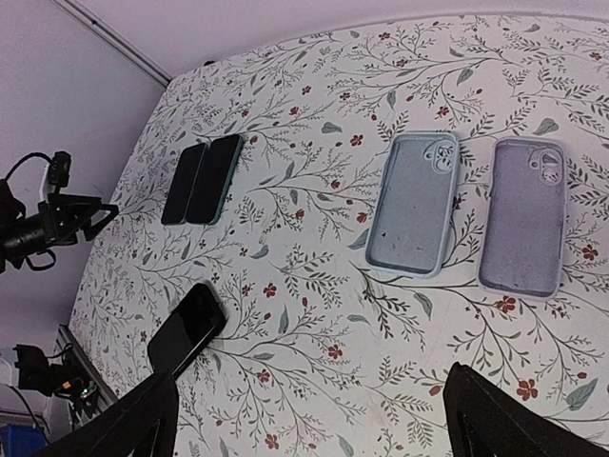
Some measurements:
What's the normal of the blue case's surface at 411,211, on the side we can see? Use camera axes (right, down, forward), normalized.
(-0.52, -0.34, -0.78)
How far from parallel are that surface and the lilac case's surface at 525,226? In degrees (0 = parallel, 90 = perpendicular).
1 degree.
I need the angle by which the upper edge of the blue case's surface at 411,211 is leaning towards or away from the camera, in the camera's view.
Away by 24 degrees.
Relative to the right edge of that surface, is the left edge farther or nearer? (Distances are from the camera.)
Farther.
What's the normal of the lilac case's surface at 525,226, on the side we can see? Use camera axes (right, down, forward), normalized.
(-0.51, -0.34, -0.79)
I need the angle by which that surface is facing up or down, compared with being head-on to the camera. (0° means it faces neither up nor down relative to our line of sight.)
Up by 20 degrees.
